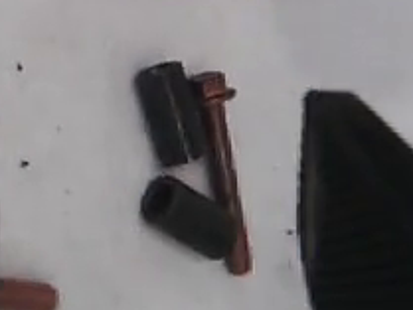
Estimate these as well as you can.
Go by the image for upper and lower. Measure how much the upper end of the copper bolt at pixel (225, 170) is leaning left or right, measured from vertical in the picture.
11 degrees left.

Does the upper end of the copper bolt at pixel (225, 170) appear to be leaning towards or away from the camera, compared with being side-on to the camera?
Towards.

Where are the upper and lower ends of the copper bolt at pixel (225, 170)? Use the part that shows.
(206, 73) and (246, 274)

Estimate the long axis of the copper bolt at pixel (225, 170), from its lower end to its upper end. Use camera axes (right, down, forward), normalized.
(-0.18, -0.95, -0.25)

